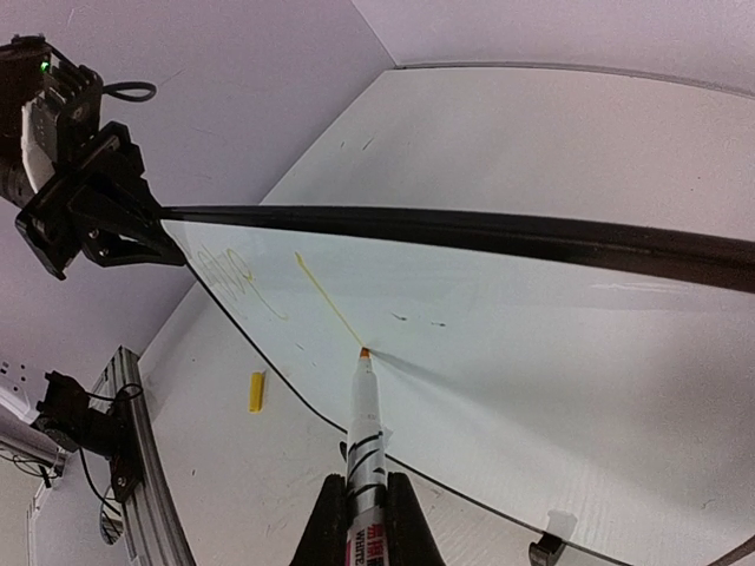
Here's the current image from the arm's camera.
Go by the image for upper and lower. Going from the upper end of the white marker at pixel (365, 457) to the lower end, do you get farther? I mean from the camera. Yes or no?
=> No.
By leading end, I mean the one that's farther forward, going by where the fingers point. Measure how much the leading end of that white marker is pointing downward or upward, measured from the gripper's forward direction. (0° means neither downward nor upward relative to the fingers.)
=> 4° downward.
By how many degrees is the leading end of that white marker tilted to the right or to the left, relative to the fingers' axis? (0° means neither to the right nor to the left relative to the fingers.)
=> 1° to the left.
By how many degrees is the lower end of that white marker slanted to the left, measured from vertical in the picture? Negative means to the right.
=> -1
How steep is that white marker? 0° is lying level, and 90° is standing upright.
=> 23°.
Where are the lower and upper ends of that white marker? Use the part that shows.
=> (367, 565) and (364, 348)
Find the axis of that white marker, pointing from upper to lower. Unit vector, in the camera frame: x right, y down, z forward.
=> (0.03, 0.39, -0.92)
